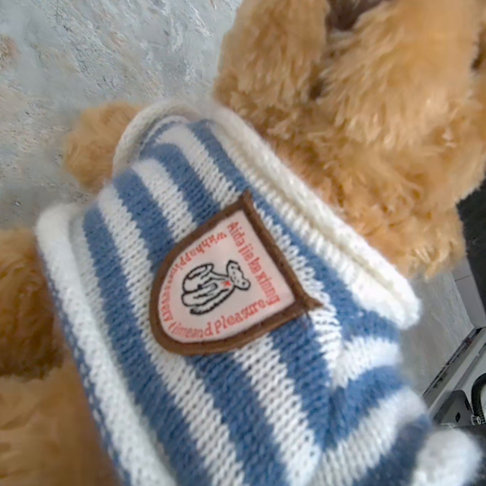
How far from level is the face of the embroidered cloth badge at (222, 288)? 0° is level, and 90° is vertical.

51 degrees

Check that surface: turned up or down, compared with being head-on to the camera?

up

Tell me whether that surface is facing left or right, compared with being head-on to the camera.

left

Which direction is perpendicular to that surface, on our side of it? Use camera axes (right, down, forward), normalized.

x=-0.17, y=-0.53, z=-0.83

